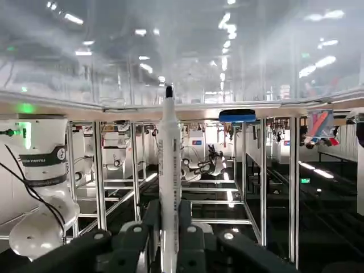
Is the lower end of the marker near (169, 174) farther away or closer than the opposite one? farther away
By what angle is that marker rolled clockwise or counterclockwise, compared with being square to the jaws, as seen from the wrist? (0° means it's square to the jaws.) 0°
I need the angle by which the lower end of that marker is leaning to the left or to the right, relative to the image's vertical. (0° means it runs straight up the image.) 0°
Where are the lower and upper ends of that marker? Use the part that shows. (170, 272) and (169, 86)
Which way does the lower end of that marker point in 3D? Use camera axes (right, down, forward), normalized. (0.00, 0.99, 0.10)
